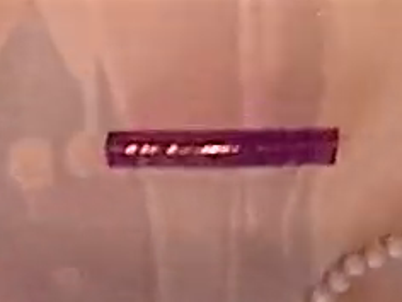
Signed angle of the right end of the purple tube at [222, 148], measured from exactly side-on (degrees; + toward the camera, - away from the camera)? 4
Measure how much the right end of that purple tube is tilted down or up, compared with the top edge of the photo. 0°
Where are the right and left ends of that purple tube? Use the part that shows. [338, 146] and [106, 147]
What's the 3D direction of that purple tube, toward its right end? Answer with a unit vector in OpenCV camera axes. x=1.00, y=0.00, z=-0.08
